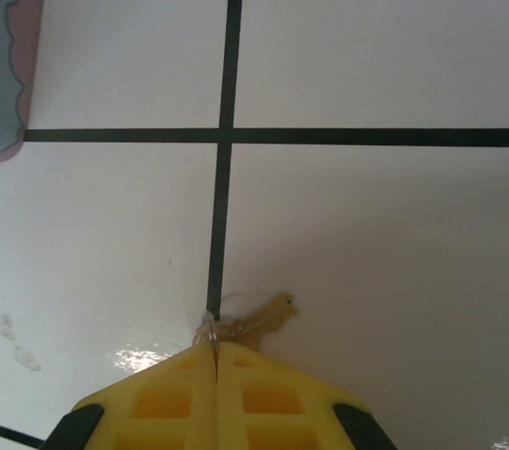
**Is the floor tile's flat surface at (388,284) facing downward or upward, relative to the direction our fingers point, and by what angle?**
Up by 25°.

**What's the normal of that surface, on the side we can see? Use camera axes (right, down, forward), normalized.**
x=-0.20, y=0.02, z=-0.98

